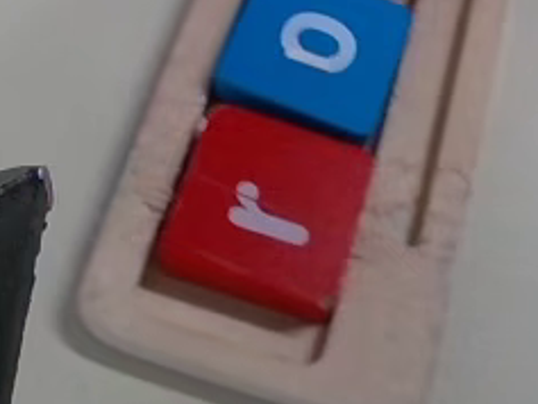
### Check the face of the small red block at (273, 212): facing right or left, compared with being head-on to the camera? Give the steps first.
Normal (right, down, forward): [0.16, -0.37, -0.91]
Result: right

